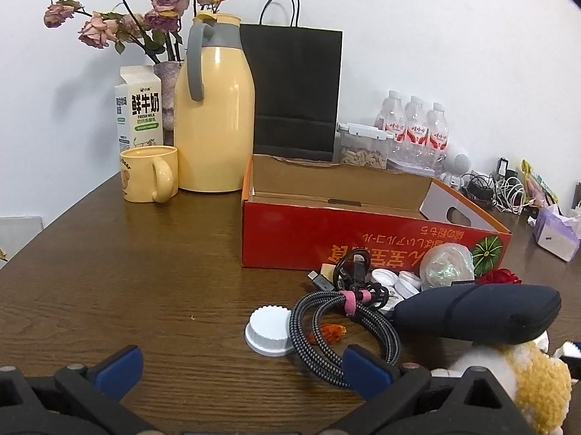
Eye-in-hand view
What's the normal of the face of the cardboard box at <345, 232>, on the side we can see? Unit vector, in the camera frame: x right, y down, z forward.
(0.08, 0.42, -0.90)
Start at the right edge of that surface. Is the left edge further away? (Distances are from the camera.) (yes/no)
no
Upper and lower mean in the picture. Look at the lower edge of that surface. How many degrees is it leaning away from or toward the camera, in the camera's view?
away from the camera by 29 degrees
